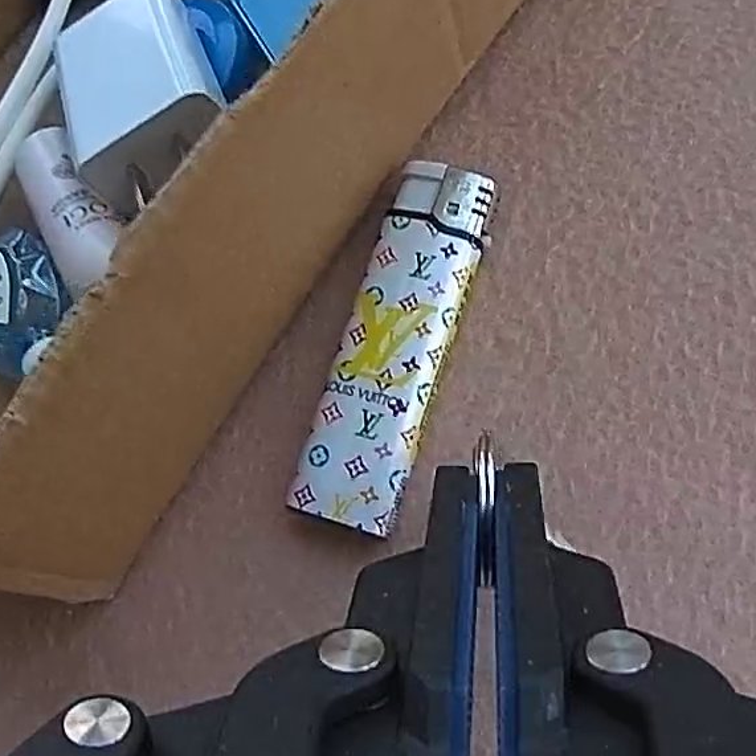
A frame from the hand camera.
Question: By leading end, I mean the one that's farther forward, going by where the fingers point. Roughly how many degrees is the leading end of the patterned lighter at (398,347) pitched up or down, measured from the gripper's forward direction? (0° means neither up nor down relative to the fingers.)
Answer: up by 55°

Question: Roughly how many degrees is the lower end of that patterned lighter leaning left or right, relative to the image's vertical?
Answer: left by 19°

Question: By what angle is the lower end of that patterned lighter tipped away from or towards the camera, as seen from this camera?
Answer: towards by 14°

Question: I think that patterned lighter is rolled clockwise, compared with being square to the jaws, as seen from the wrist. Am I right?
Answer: yes

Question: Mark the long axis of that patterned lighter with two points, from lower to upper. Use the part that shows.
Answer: (338,527) and (461,167)

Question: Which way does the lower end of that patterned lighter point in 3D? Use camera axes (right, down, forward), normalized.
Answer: x=-0.32, y=0.93, z=-0.19

